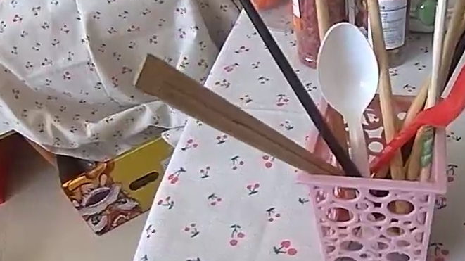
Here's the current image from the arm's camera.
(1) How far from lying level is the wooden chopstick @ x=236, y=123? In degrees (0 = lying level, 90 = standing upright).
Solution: 57 degrees.
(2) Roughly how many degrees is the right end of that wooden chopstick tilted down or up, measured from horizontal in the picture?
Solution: 29 degrees down.
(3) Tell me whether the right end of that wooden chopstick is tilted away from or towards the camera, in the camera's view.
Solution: Away.
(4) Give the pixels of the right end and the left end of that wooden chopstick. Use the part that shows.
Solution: x=336, y=177 and x=139, y=67
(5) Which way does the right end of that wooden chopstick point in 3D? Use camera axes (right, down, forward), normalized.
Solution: (0.61, 0.32, 0.72)
